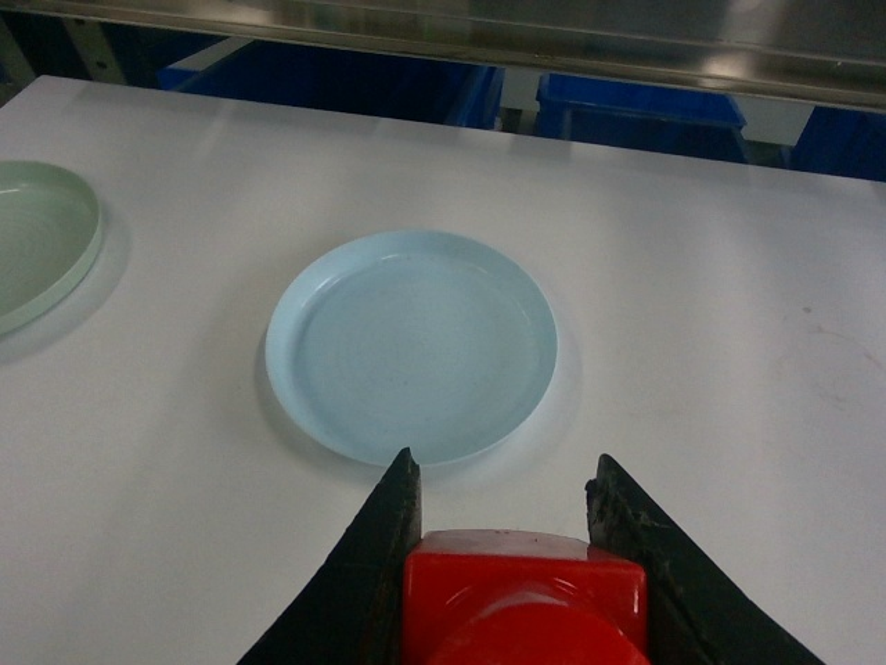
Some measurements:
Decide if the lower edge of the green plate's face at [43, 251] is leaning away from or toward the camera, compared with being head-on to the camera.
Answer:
Toward
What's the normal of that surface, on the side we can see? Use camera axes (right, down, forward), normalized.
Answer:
x=-0.03, y=-0.58, z=-0.82
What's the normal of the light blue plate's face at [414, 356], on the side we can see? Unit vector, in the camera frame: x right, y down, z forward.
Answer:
x=0.02, y=-0.59, z=-0.81
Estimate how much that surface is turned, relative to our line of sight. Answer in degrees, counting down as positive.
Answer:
-33
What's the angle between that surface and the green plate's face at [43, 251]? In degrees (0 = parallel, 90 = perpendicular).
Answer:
3°
